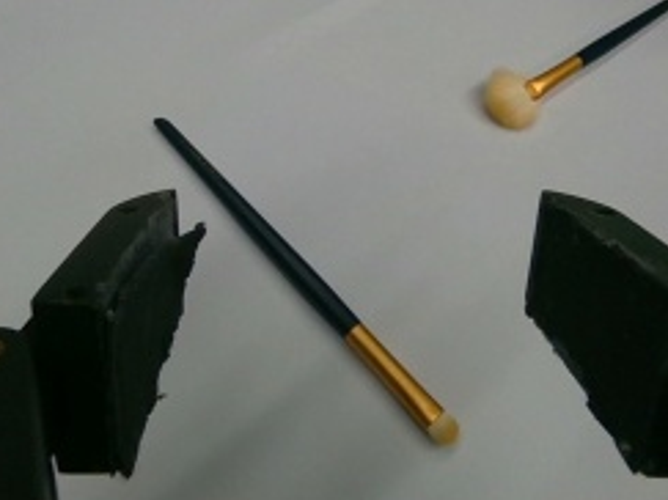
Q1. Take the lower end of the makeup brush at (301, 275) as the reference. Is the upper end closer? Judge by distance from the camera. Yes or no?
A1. no

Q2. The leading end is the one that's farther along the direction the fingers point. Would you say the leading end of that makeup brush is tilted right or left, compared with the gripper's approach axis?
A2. left

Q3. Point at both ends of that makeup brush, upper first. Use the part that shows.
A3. (158, 119) and (454, 441)

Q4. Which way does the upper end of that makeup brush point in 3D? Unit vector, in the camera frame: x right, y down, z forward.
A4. [-0.66, -0.68, 0.30]

